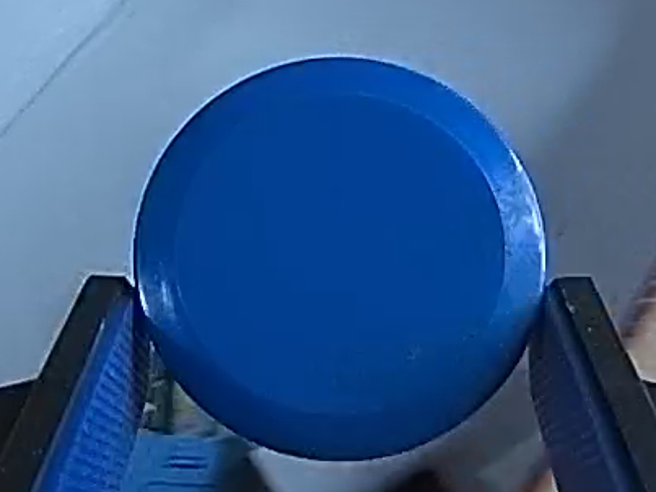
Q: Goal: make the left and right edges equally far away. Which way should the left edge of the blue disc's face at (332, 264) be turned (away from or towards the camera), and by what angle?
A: Turn it 2° towards the camera.
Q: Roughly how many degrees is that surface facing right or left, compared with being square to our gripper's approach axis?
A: 2° left.
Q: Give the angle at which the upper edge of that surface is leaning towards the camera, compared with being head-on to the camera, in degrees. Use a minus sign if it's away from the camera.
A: -3
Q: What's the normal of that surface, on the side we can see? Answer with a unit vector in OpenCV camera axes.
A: (-0.04, -0.07, -1.00)
